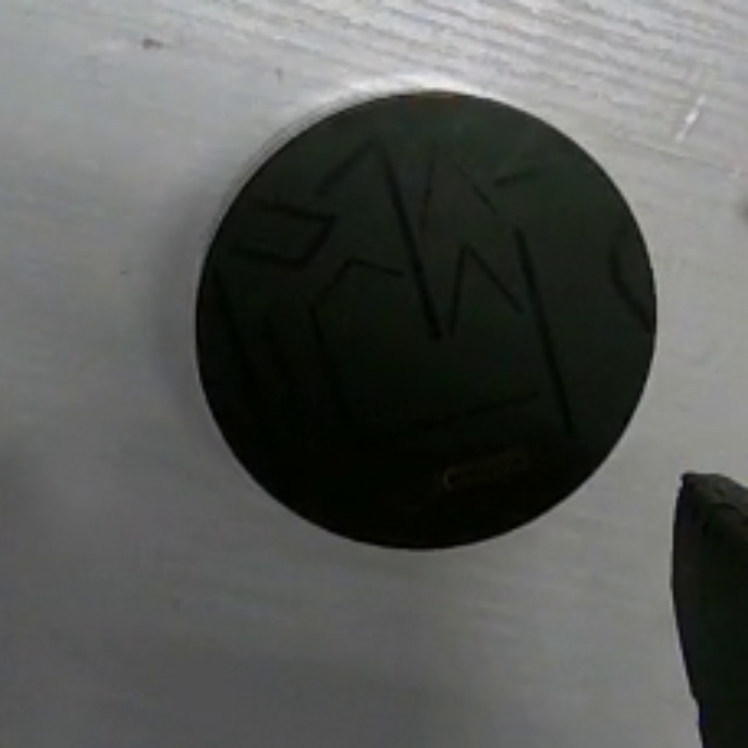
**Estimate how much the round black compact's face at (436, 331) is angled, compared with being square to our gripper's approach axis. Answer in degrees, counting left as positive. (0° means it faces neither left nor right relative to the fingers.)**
-8

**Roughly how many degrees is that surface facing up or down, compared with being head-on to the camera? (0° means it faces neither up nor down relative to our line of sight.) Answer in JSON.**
{"direction": "down", "degrees": 11}

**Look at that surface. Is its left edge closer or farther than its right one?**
closer

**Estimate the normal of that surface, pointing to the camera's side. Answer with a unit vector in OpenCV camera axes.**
[0.11, 0.22, -0.97]

